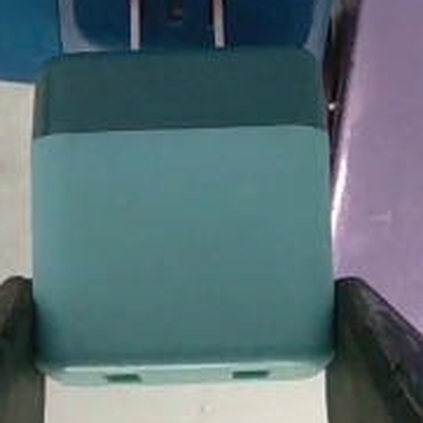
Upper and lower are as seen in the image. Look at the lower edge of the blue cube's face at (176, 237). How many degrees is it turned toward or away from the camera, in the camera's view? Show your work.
Normal (right, down, forward): [0.01, -0.12, -0.99]
Result: Toward by 5°.
